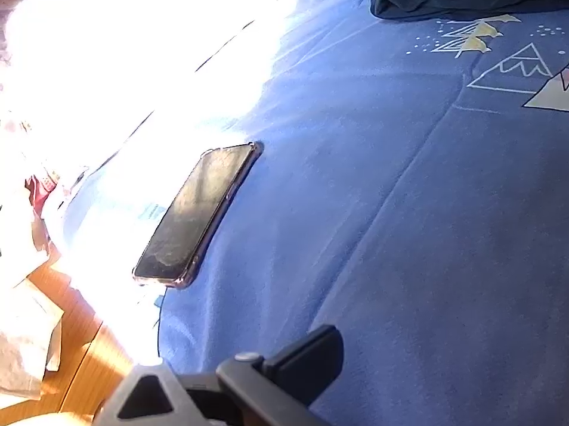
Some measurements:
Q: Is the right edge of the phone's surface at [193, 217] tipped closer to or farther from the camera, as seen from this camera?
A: Closer
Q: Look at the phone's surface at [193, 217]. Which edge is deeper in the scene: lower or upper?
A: Upper
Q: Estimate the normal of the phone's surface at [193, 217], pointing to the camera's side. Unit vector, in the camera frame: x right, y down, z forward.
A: x=-0.45, y=-0.65, z=-0.61
